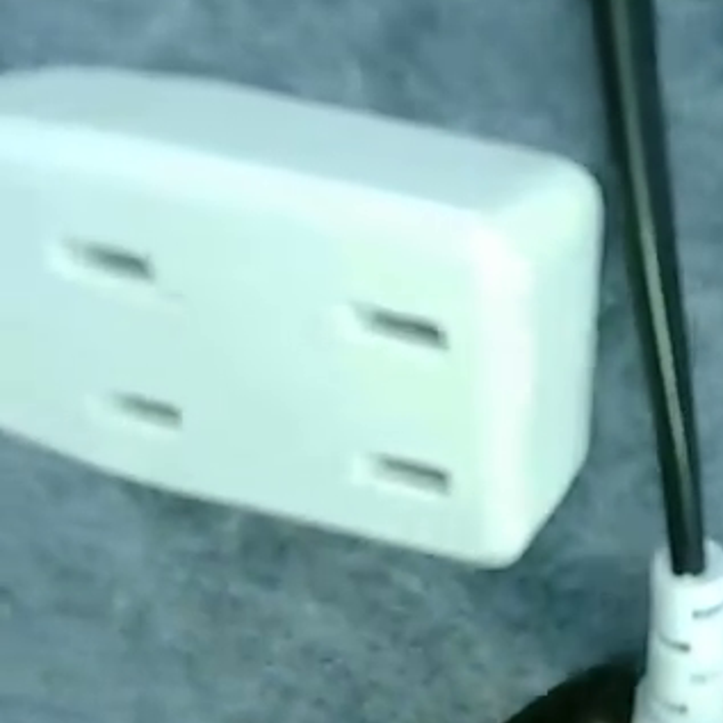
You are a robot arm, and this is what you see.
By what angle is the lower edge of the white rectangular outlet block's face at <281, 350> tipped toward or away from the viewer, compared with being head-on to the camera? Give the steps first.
Normal (right, down, forward): (-0.44, 0.38, -0.81)
Result: 26° away

